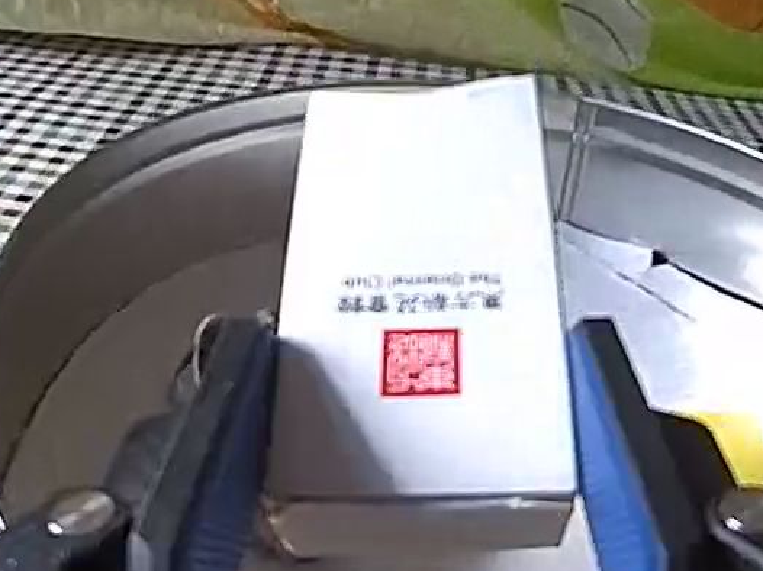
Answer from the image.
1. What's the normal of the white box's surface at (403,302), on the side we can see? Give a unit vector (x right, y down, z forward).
[-0.11, -0.55, -0.82]
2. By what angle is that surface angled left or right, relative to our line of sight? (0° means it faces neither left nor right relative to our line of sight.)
7 deg left.
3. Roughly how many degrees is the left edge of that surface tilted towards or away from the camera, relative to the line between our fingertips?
6 deg away from the camera.
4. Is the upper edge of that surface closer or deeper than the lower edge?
Deeper.
